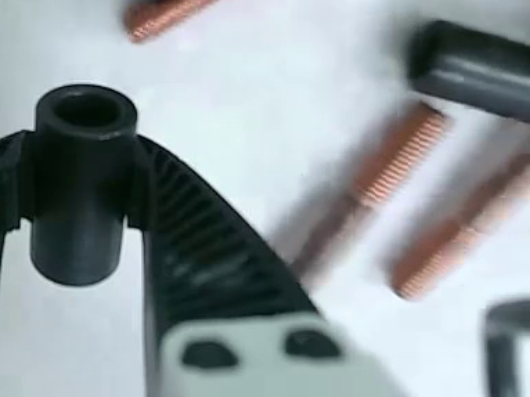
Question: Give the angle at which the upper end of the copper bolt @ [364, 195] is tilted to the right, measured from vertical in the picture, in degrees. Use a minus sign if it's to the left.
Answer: 38

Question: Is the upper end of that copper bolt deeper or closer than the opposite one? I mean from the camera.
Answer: closer

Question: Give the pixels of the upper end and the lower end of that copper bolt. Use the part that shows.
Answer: [433, 108] and [298, 279]

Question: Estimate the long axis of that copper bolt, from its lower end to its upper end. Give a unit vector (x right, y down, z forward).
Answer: [0.54, -0.75, -0.39]

